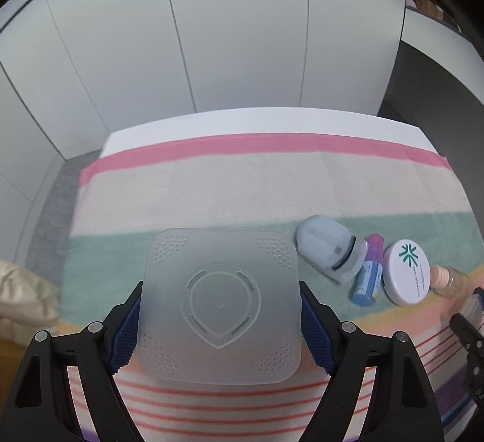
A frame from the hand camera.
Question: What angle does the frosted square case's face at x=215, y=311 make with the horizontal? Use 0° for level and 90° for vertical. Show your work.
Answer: Normal (right, down, forward): (0.08, -0.42, -0.90)
Up: (-0.01, -0.48, -0.88)
Result: 7°.

